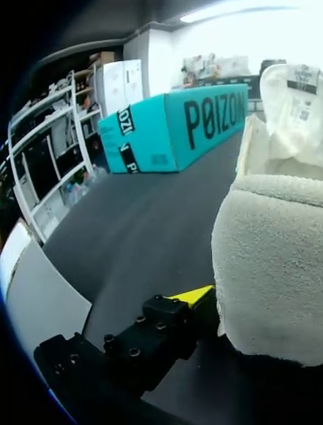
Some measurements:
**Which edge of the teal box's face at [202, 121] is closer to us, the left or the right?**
the left edge

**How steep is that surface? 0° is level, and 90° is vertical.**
89°

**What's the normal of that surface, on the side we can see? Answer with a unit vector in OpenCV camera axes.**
[0.69, 0.12, -0.72]

